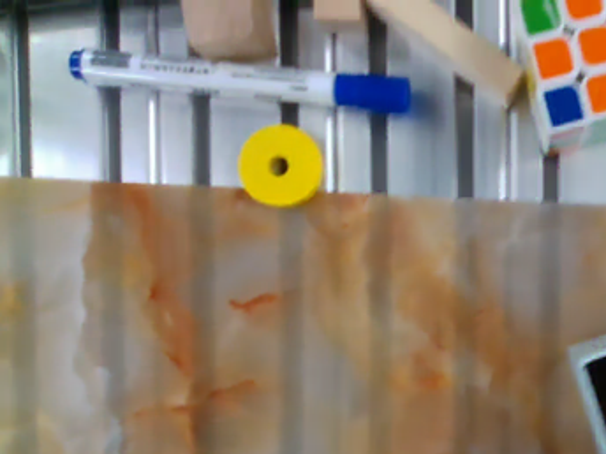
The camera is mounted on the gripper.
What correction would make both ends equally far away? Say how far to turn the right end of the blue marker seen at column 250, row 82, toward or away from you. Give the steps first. Ends: right column 409, row 97; left column 69, row 67
Axis, left to right (right, down, forward): [0.96, 0.06, -0.27]
Result: Turn it away from me by 19 deg.
